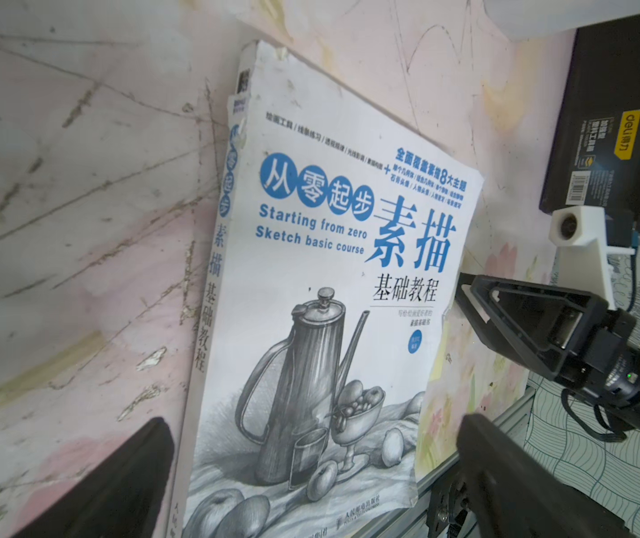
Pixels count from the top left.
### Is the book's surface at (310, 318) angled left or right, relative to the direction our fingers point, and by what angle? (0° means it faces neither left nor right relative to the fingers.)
38 degrees right

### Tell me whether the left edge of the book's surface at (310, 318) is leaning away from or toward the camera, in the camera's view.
toward the camera

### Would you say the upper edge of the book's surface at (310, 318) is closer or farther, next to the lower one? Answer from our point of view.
closer

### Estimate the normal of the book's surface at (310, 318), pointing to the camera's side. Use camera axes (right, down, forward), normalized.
x=0.61, y=0.20, z=-0.77

